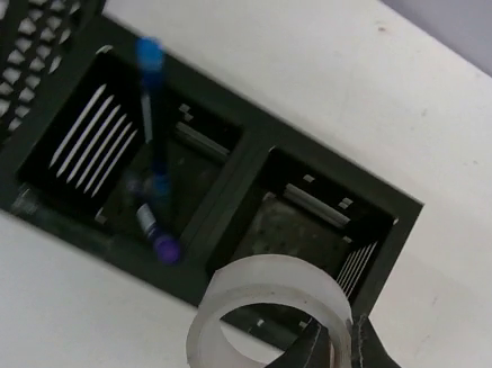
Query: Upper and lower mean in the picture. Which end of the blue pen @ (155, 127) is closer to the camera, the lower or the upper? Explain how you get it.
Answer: Ends: lower (163, 208); upper (147, 37)
Axis, upper to lower (right, down, forward): [-0.11, 0.63, 0.77]
Result: the upper end
